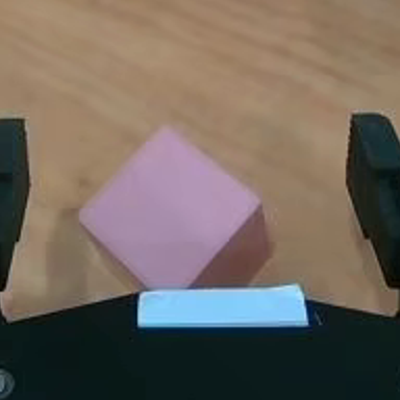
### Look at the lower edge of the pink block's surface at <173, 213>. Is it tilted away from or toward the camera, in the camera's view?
toward the camera

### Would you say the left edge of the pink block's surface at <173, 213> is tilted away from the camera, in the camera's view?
yep

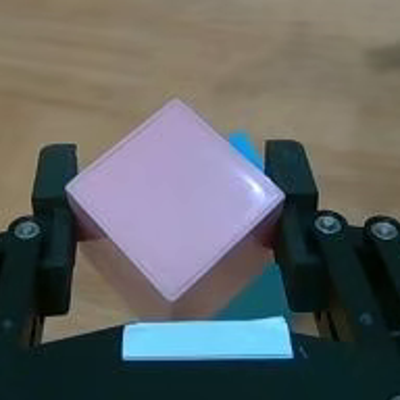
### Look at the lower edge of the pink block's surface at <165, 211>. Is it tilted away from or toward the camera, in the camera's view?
toward the camera

